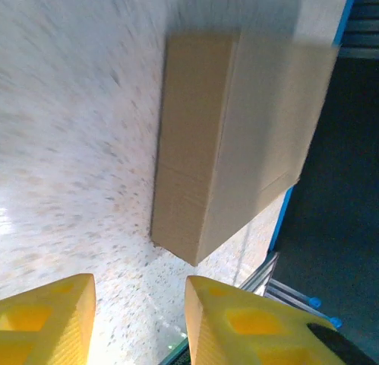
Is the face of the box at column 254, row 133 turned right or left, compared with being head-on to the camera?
right
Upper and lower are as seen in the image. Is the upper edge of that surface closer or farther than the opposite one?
closer
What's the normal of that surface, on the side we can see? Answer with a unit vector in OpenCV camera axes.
(0.81, 0.34, -0.48)
